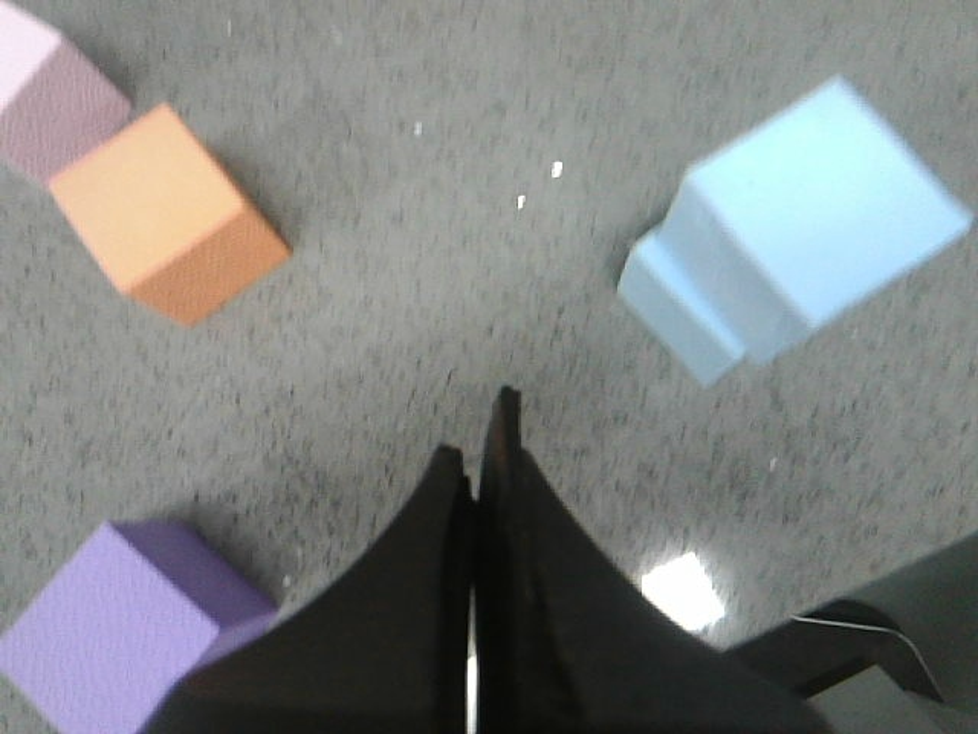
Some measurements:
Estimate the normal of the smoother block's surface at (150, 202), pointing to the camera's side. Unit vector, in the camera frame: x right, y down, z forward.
x=-0.05, y=-0.20, z=-0.98
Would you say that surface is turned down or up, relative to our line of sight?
up
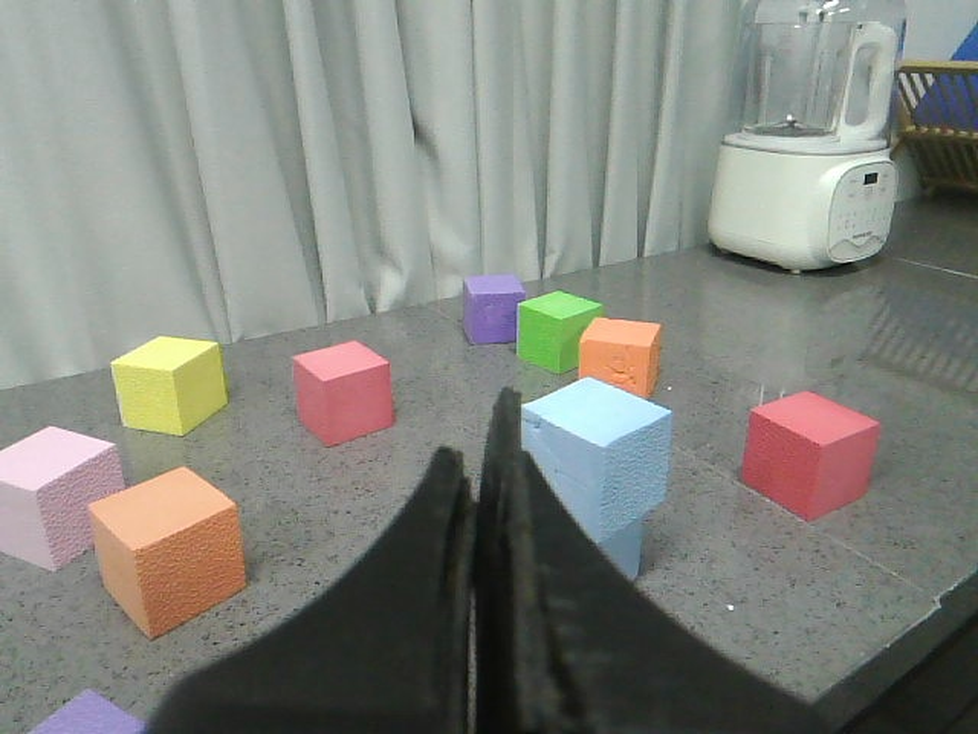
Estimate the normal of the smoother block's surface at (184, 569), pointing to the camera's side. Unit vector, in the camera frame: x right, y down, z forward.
x=0.74, y=0.27, z=-0.62
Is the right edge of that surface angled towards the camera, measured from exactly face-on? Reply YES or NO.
NO
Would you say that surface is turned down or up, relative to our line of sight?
down
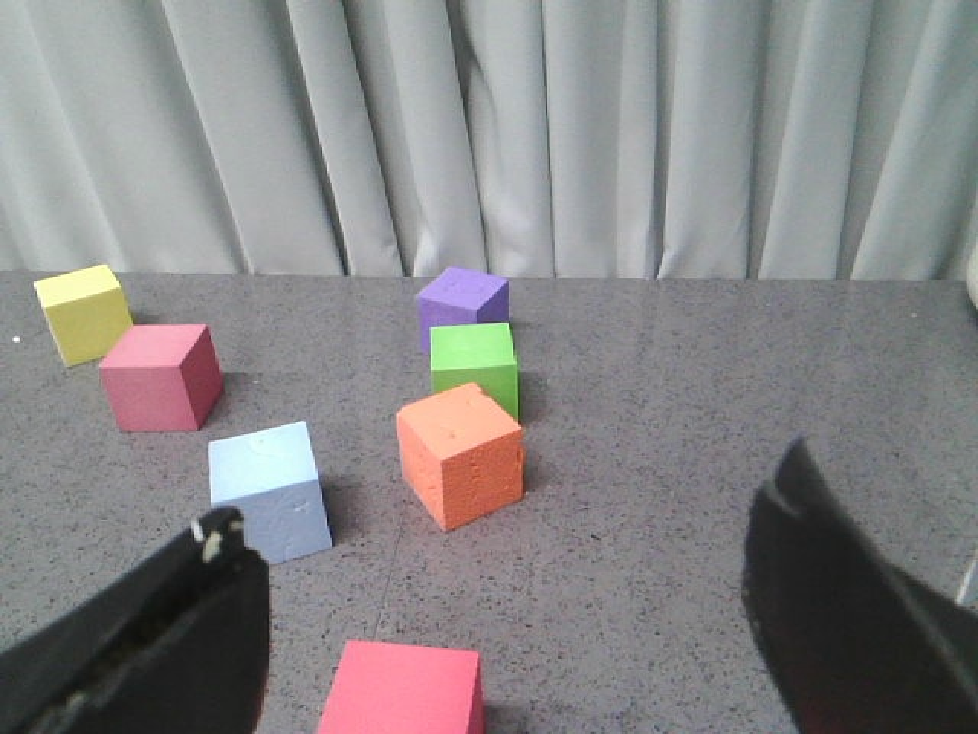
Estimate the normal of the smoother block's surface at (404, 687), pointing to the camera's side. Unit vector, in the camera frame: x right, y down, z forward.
x=-0.02, y=-0.82, z=-0.57
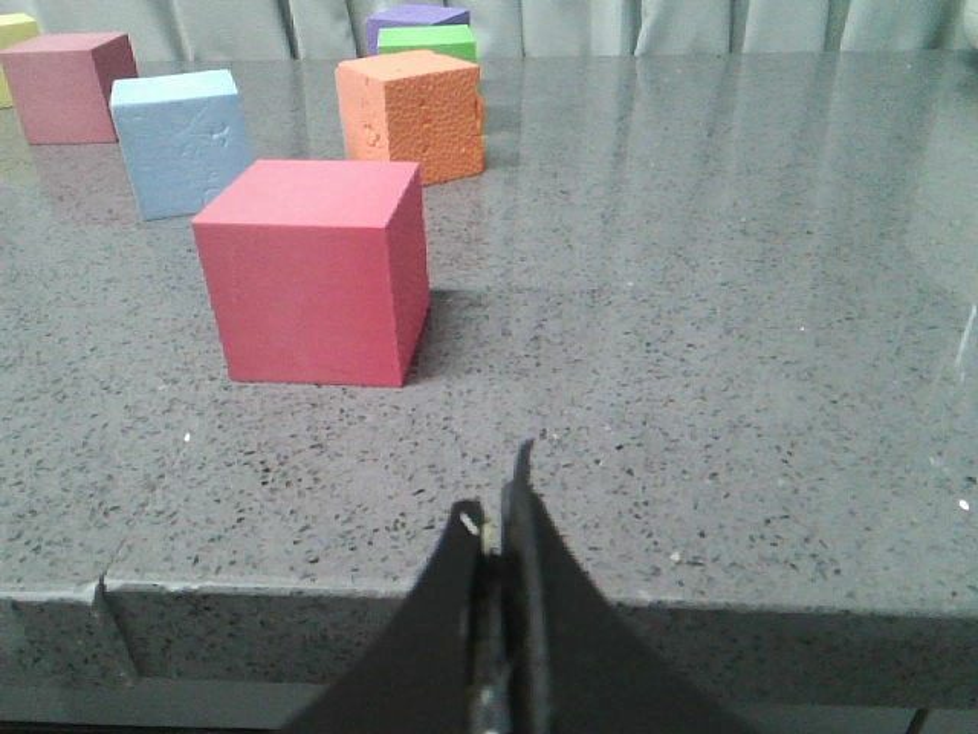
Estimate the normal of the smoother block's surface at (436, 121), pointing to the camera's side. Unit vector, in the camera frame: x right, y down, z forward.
x=0.50, y=0.48, z=-0.72
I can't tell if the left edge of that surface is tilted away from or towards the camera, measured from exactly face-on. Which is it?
towards
